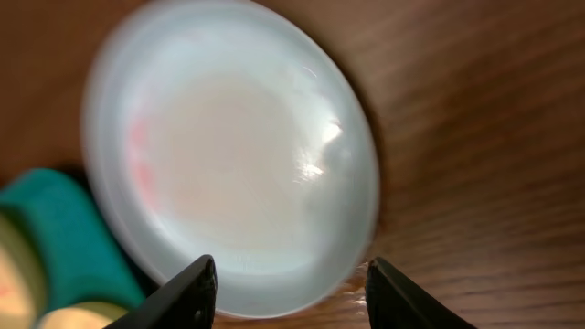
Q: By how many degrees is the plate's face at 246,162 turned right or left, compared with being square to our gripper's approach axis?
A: Left by 17 degrees.
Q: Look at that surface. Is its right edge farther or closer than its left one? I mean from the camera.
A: Closer.
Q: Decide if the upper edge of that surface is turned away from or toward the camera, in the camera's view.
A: Toward.
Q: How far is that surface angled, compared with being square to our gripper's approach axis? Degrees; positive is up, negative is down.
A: 8
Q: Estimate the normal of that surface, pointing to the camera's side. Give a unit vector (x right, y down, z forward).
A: [-0.29, 0.28, -0.91]
